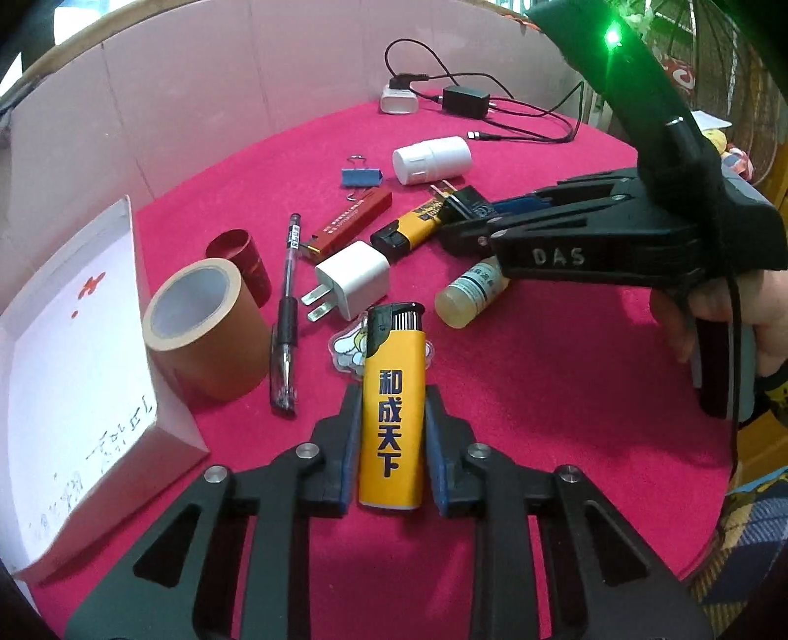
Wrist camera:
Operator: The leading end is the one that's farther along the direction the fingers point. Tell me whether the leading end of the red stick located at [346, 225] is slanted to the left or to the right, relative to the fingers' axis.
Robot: Right
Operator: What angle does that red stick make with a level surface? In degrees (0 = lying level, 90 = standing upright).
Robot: 0 degrees
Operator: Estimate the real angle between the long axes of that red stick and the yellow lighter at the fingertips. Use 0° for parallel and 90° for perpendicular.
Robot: 29 degrees
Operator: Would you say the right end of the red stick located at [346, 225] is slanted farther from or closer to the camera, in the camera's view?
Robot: Farther
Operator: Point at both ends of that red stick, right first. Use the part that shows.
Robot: [387, 188] and [307, 263]
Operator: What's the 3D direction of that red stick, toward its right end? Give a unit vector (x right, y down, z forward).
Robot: [0.48, -0.72, 0.50]
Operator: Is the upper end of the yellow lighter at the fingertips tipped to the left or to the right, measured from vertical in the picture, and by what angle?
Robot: 2 degrees right
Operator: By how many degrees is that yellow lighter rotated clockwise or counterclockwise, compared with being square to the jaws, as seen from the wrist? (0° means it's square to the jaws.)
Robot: 3 degrees CW
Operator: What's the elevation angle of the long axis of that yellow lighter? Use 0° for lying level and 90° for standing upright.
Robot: 14 degrees
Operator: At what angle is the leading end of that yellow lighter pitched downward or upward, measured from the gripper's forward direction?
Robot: 53 degrees up
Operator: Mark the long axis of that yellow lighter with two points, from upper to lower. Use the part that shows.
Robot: [396, 302] and [388, 510]
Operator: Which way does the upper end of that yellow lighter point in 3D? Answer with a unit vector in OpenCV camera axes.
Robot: [0.04, -0.92, 0.38]
